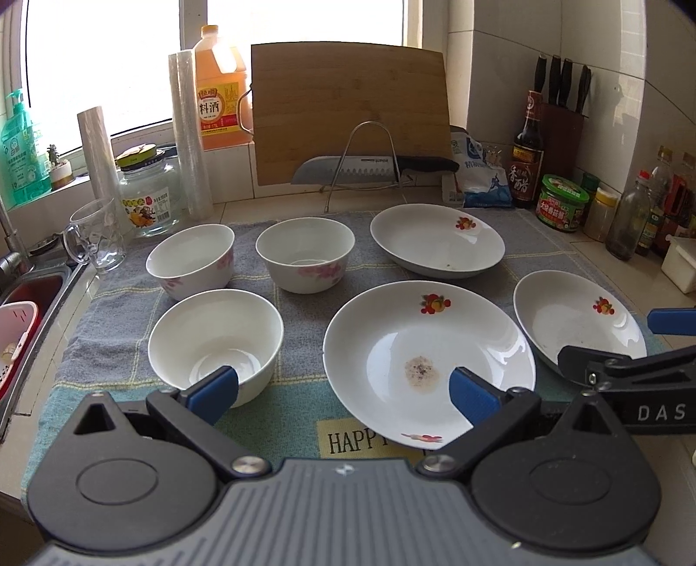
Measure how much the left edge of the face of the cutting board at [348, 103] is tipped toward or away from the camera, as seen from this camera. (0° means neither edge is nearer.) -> 16 degrees toward the camera
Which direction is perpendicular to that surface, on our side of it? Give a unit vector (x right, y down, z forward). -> [0.26, 0.30, -0.92]
